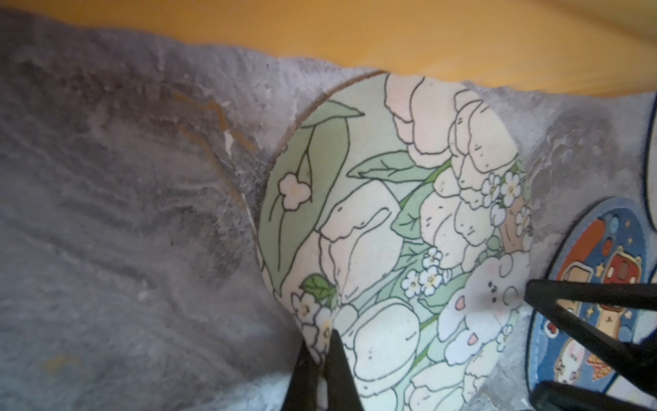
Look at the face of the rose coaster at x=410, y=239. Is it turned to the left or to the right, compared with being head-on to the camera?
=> Right.
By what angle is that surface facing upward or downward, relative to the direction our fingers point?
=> 18° up.
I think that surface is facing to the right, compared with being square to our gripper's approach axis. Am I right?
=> Yes.
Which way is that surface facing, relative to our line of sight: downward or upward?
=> Down.
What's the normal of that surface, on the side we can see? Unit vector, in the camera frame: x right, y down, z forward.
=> x=0.38, y=0.14, z=-0.91
